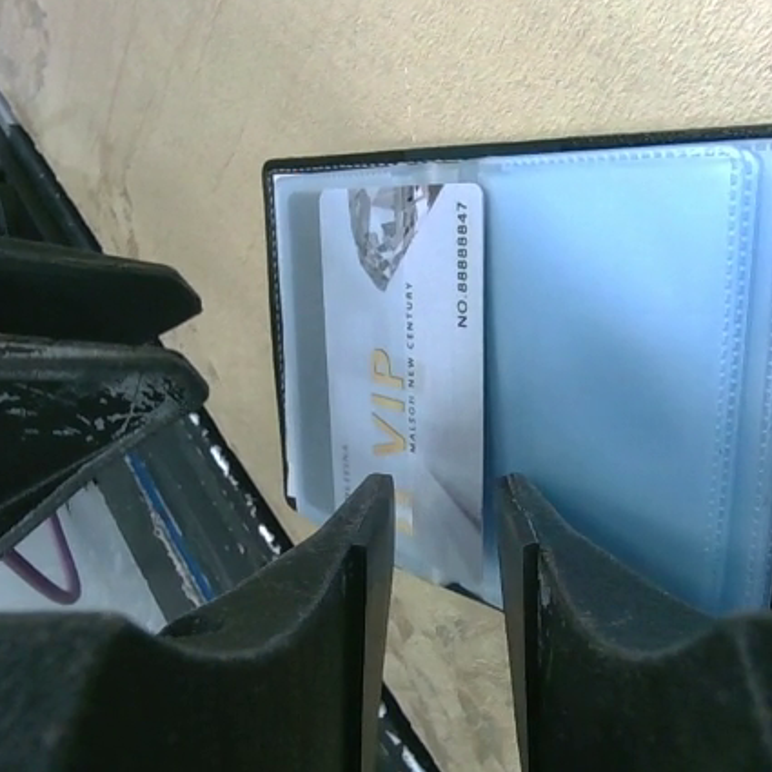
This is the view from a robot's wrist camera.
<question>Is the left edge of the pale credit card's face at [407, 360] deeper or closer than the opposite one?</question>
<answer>Deeper</answer>
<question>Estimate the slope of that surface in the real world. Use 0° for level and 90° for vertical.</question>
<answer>1 degree</answer>
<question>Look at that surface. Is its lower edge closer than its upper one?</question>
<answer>No</answer>
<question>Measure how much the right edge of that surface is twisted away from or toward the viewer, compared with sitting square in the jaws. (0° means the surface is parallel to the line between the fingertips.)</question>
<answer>Toward by 45 degrees</answer>
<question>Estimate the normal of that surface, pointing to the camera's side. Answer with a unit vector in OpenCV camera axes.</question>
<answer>(-0.77, 0.17, -0.62)</answer>
